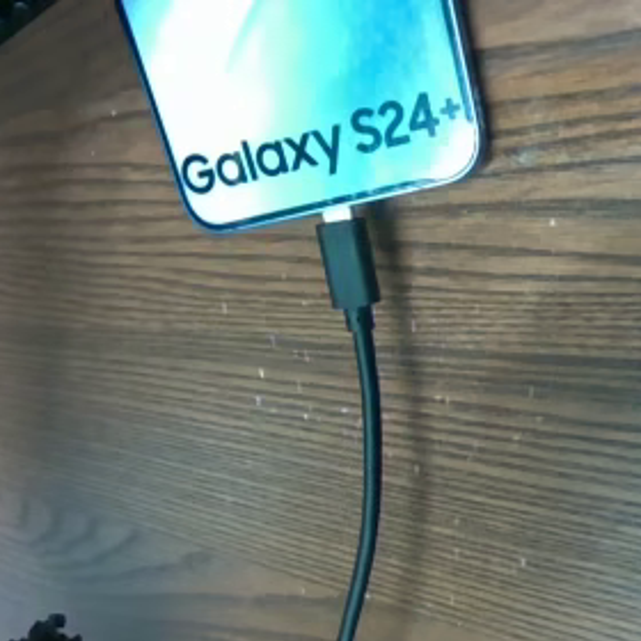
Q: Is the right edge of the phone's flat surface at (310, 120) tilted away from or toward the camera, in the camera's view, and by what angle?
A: 35 degrees toward the camera.
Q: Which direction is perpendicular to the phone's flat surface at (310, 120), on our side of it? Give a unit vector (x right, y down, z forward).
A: [-0.55, 0.30, -0.78]
